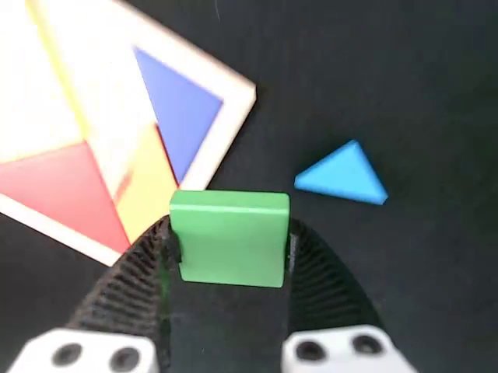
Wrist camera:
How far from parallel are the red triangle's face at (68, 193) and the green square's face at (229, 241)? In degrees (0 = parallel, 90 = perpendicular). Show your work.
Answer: Normal (right, down, forward): x=-0.02, y=0.39, z=-0.92
Other normal: x=-0.14, y=0.54, z=-0.83
Result: 12 degrees
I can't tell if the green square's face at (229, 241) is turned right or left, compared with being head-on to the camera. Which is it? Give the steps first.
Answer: Normal (right, down, forward): x=-0.14, y=0.54, z=-0.83
Result: left
